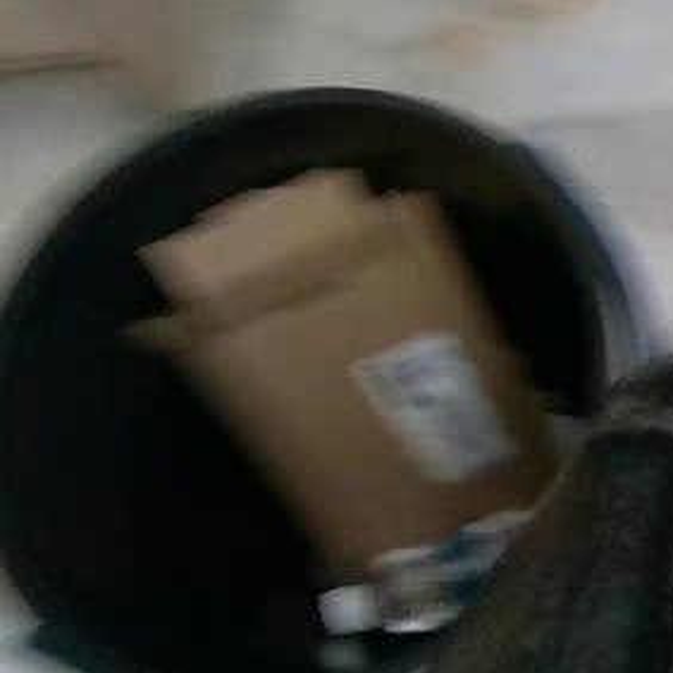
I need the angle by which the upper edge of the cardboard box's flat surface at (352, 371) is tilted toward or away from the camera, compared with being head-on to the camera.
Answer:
toward the camera by 28°
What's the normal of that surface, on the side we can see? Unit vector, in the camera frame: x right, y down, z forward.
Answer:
x=0.05, y=0.43, z=-0.90
